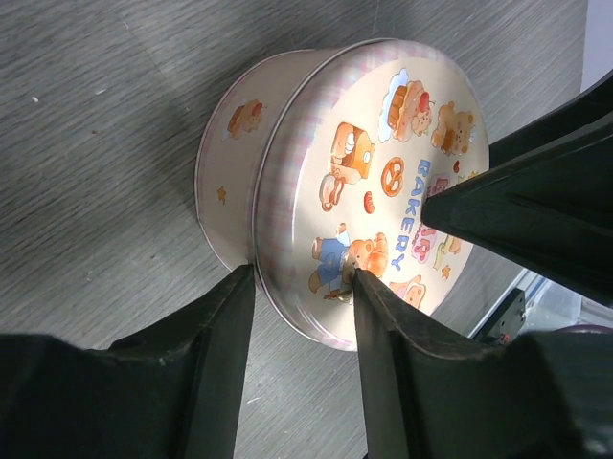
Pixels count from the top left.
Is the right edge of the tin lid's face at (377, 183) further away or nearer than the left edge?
Further away.
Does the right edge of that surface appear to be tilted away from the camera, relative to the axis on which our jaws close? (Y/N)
Y
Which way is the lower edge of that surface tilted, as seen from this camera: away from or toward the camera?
Away from the camera.
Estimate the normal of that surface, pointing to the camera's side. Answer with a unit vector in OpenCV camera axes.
(0.58, 0.25, -0.77)
